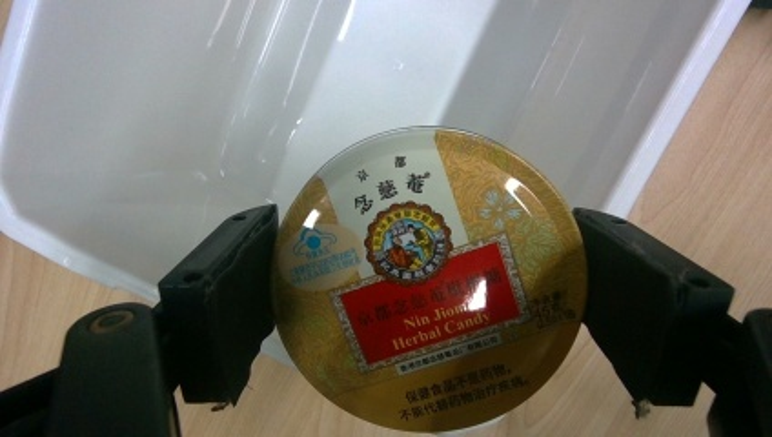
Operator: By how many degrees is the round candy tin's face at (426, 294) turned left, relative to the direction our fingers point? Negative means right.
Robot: 0
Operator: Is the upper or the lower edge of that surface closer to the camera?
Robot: upper
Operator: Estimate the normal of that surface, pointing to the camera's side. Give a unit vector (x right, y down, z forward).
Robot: [-0.01, 0.13, -0.99]
